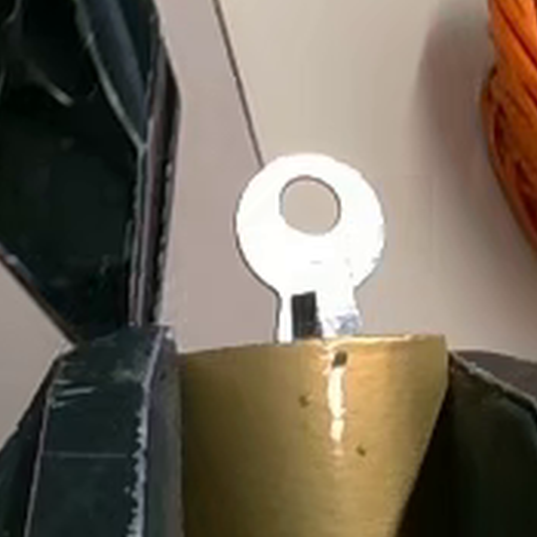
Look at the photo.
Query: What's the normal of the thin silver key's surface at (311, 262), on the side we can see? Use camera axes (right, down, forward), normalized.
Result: (0.28, 0.02, -0.96)
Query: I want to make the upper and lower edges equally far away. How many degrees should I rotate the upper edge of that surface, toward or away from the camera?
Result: Turn it 1° away from the camera
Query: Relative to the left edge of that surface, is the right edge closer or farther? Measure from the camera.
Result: Farther
